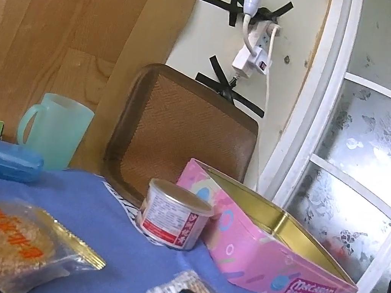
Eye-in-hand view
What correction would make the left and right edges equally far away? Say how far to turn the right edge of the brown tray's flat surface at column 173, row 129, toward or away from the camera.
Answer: turn it toward the camera by 32 degrees
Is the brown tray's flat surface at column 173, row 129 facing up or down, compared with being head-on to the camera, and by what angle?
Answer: down by 12 degrees
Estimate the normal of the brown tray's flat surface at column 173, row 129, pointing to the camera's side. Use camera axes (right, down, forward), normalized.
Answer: x=0.57, y=0.23, z=-0.79
